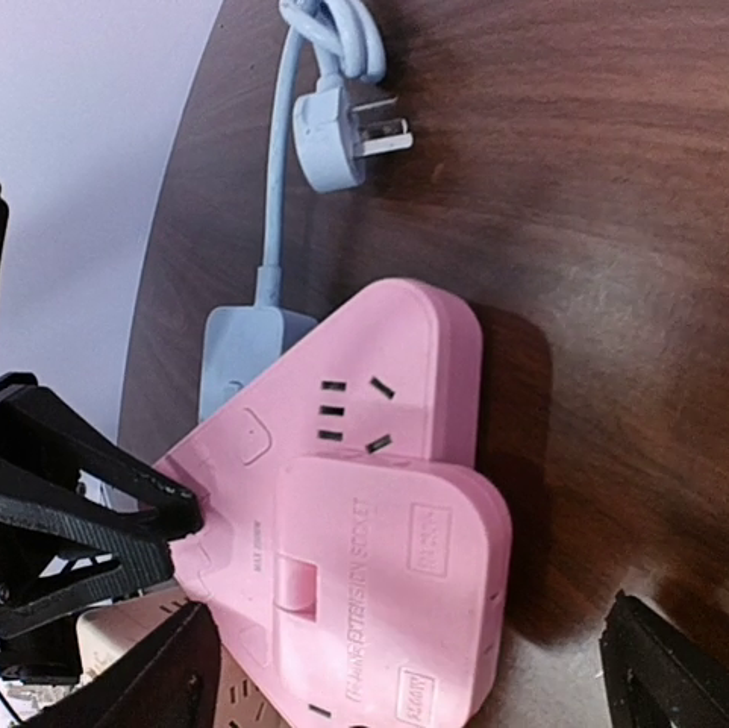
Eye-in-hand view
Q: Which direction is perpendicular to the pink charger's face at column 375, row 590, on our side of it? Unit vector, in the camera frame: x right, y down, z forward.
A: x=-0.58, y=-0.09, z=-0.81
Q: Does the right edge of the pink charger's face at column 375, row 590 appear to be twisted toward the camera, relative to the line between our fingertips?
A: Yes
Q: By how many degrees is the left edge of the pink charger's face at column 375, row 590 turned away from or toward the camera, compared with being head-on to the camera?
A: Away by 36°
